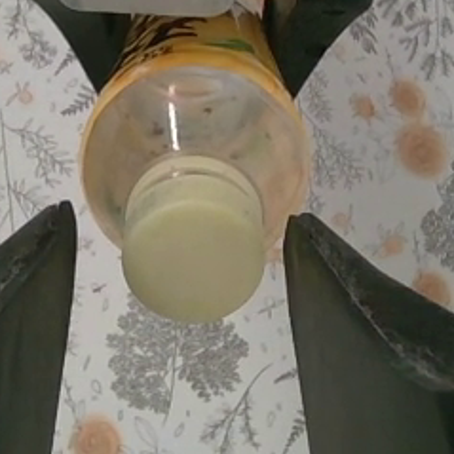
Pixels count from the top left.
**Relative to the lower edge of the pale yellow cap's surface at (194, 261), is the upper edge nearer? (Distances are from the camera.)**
yes

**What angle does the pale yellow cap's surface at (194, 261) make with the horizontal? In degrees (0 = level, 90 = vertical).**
38°

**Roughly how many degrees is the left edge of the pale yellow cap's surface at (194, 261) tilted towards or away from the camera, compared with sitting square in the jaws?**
towards by 5°

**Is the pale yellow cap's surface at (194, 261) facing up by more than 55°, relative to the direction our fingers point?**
no

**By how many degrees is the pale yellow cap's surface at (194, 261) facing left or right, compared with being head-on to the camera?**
right by 5°

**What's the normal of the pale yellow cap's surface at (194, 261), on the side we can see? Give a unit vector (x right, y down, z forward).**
x=0.12, y=0.43, z=-0.90

